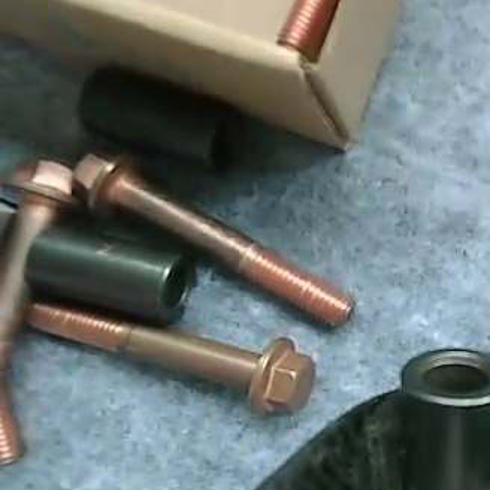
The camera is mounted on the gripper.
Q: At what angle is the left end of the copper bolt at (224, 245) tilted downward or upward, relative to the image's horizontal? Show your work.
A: Ends: left (78, 163); right (350, 315)
Result: 29 degrees up.
